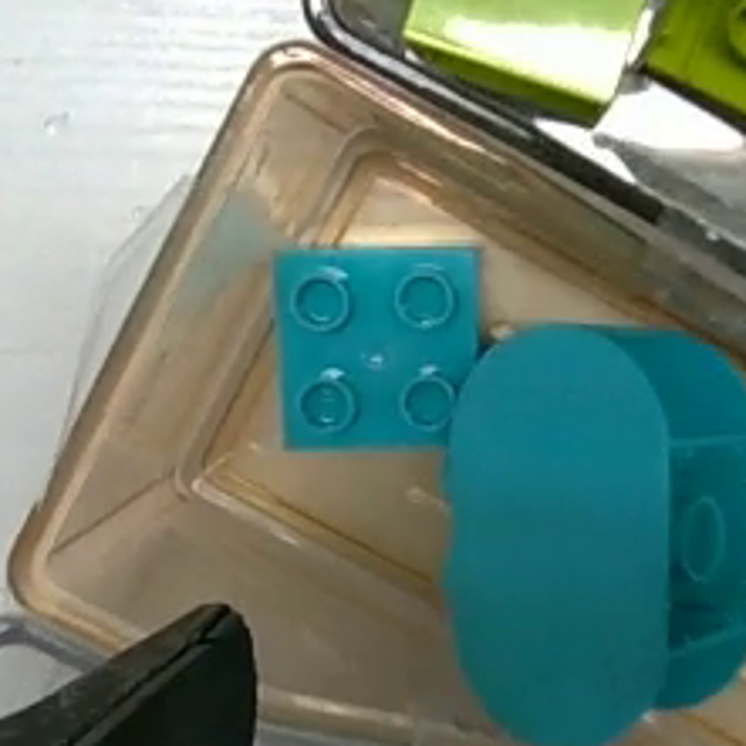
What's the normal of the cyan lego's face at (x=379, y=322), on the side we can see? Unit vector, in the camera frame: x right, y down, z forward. (-0.12, 0.12, -0.99)
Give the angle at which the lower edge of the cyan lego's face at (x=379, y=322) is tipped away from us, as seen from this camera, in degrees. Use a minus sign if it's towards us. 5
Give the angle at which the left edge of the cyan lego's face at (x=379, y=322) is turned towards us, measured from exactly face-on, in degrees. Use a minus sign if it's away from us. -7
